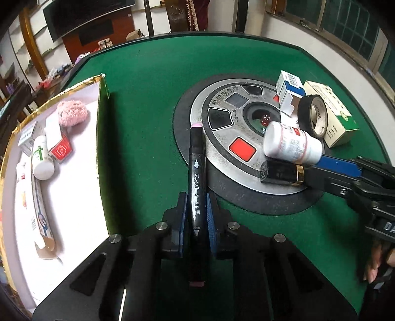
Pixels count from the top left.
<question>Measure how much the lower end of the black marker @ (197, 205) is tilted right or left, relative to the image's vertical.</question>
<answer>1° right</answer>
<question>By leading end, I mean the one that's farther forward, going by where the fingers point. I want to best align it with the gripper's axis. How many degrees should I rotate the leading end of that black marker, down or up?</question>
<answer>turn it 44° down</answer>
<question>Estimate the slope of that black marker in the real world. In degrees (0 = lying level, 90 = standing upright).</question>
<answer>2°</answer>
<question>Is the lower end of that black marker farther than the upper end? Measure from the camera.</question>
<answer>no</answer>
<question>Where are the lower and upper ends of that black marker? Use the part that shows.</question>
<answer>(199, 286) and (196, 123)</answer>
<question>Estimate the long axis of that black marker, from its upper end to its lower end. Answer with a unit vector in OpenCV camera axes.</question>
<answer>(0.02, 0.86, -0.51)</answer>
